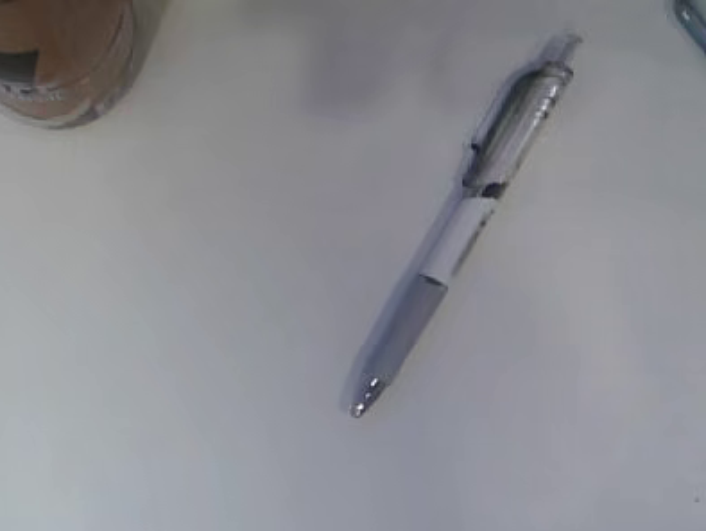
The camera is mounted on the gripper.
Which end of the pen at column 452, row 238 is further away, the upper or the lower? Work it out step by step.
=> Ends: upper column 564, row 31; lower column 356, row 417
Axis, lower to upper (right, down, forward): x=0.44, y=-0.89, z=0.12
Result: upper
